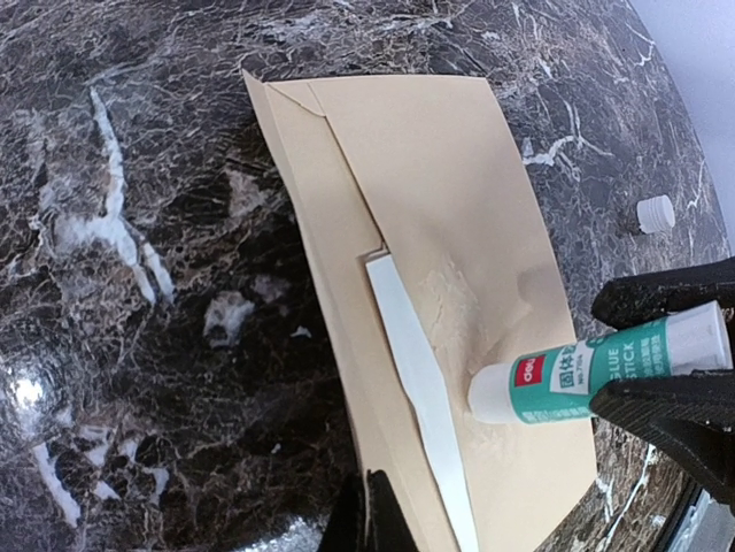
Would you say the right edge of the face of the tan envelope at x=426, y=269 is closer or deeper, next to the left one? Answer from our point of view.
Deeper.

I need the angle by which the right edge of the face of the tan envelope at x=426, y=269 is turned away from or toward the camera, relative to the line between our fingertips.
28 degrees away.

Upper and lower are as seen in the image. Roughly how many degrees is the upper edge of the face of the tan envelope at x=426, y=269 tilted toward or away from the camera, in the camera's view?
11 degrees away.

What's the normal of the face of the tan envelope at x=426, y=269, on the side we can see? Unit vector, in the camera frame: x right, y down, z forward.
x=0.47, y=-0.14, z=-0.87

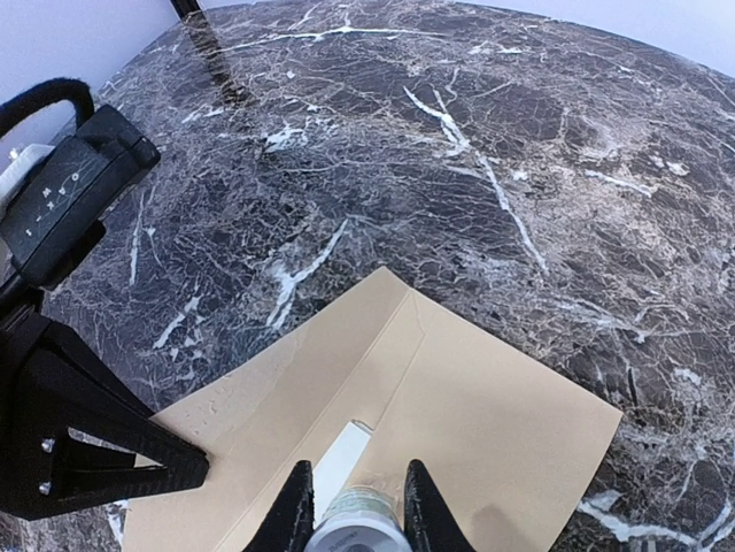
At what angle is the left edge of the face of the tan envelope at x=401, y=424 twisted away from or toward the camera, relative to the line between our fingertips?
10 degrees away.

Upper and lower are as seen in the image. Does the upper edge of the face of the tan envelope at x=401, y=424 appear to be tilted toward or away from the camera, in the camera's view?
Away.

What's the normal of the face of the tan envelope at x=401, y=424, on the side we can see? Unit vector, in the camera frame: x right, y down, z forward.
x=-0.17, y=-0.50, z=-0.85

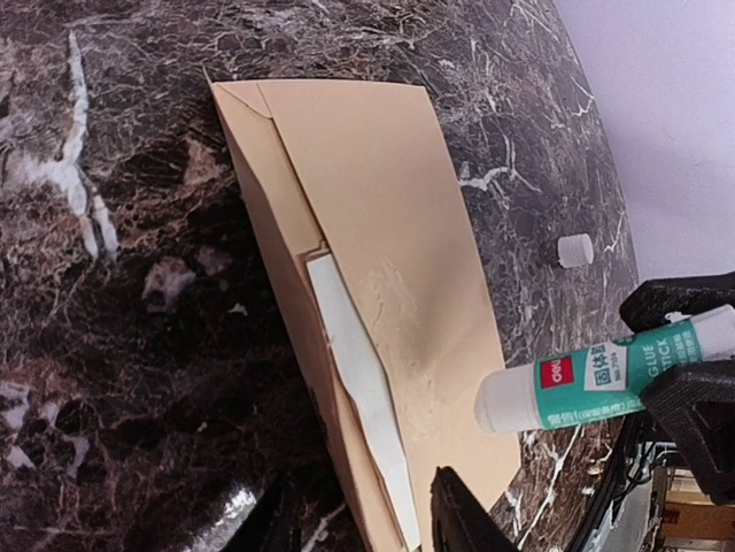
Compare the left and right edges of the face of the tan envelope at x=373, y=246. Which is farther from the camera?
Right.

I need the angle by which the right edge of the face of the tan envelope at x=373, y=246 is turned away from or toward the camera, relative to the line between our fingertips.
40 degrees away.

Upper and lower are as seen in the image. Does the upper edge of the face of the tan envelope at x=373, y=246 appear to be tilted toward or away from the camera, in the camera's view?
Away.

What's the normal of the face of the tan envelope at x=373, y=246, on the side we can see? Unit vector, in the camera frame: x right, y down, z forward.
x=0.65, y=-0.11, z=-0.75

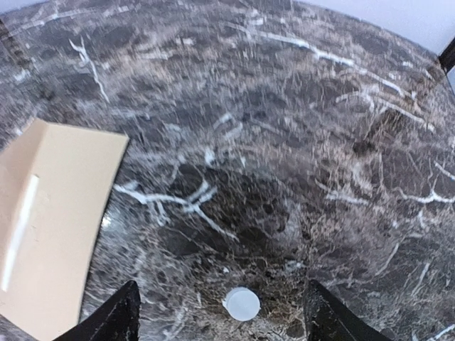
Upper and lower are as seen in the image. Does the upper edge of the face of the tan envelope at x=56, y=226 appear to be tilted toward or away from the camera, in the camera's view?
Away.

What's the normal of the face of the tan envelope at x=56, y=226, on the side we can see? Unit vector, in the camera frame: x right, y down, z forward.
x=0.06, y=-0.37, z=-0.93

